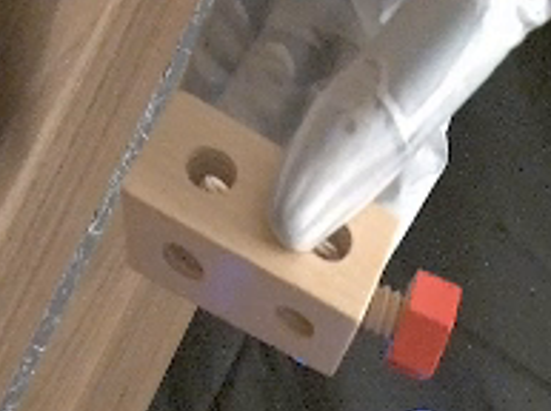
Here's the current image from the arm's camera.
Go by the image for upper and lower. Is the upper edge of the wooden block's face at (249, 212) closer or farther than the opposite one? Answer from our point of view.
farther
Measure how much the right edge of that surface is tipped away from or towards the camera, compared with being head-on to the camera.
away by 9 degrees
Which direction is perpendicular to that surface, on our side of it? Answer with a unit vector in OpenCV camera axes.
x=0.16, y=-0.59, z=-0.79
